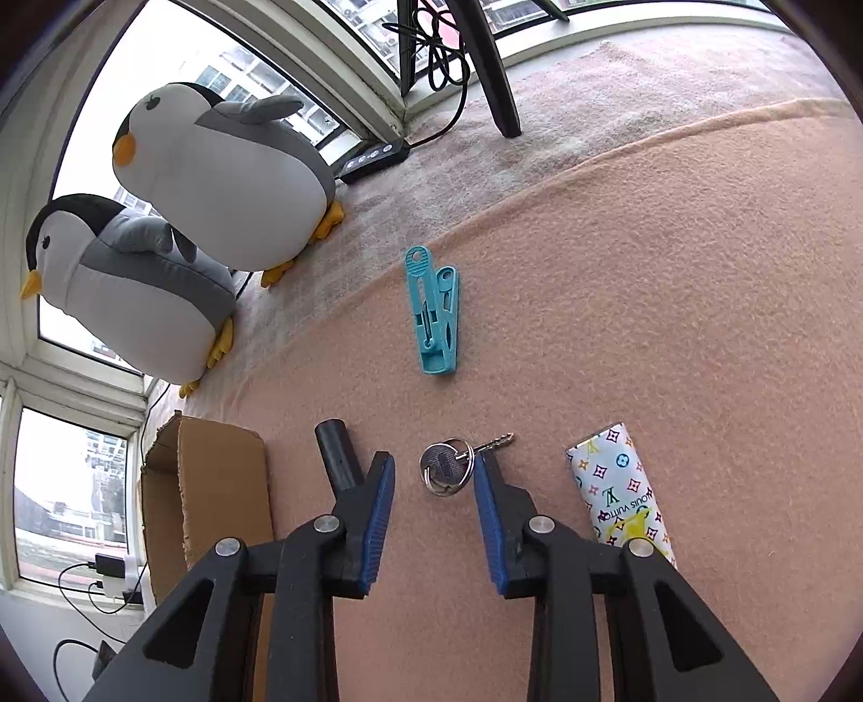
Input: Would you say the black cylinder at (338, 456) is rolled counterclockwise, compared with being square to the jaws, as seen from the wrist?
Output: yes
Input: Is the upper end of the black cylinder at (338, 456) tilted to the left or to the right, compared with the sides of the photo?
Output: left
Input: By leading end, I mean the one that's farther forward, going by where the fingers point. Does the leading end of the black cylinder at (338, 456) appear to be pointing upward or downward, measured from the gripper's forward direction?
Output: up
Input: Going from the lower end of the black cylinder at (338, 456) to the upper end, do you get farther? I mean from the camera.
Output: yes
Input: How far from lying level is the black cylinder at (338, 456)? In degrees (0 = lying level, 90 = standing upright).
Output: 1 deg
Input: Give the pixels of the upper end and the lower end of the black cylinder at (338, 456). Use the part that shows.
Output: (327, 419) and (350, 493)
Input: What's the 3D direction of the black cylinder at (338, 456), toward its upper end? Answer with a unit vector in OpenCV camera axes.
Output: x=-0.39, y=-0.74, z=0.55
